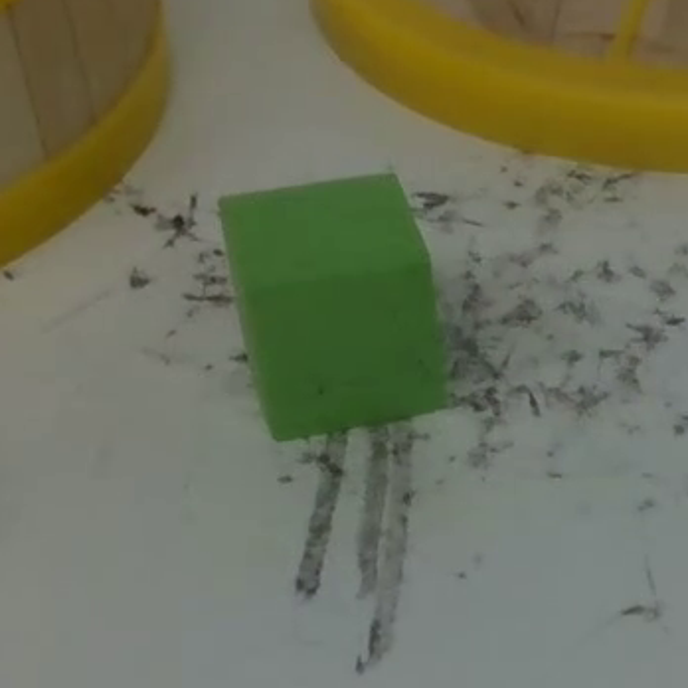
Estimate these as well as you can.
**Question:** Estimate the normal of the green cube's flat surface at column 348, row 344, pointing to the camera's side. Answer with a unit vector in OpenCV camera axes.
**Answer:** [0.16, 0.54, -0.83]

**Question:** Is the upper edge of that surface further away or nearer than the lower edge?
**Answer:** nearer

